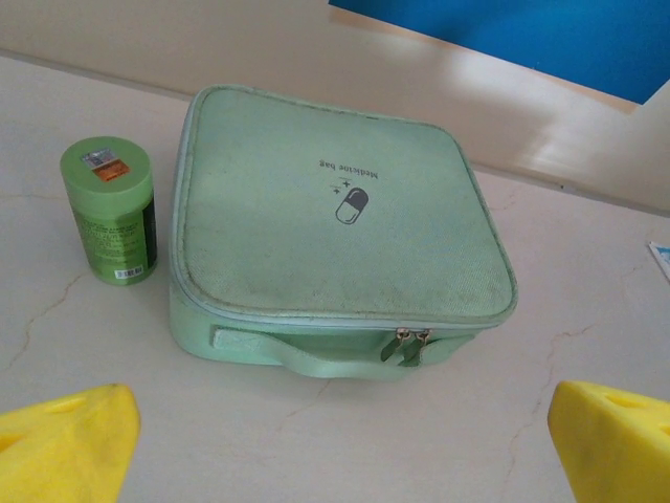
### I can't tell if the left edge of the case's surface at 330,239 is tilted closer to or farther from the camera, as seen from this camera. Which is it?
closer

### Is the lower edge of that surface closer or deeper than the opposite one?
closer

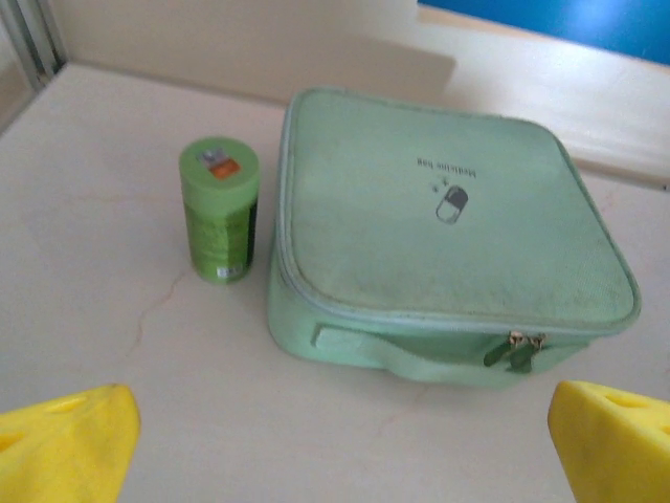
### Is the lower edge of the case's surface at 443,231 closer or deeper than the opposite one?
closer

